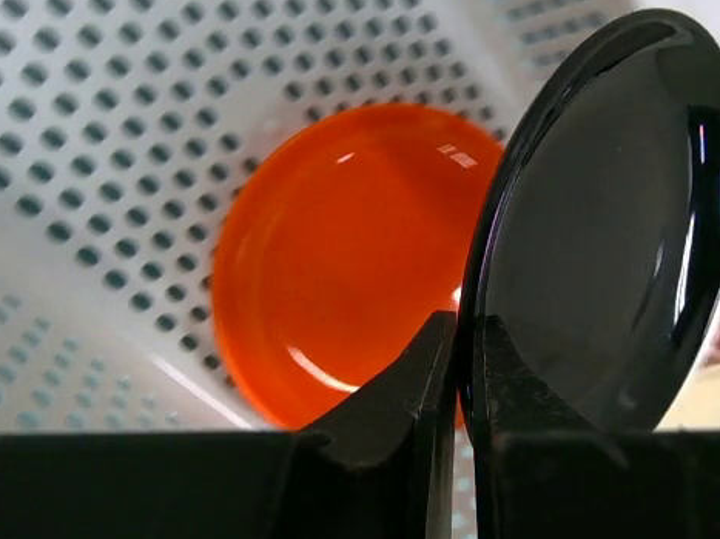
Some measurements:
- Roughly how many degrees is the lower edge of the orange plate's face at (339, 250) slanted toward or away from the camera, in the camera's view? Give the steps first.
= Normal (right, down, forward): [0.25, 0.25, -0.93]
Result: Away from the camera by 13°
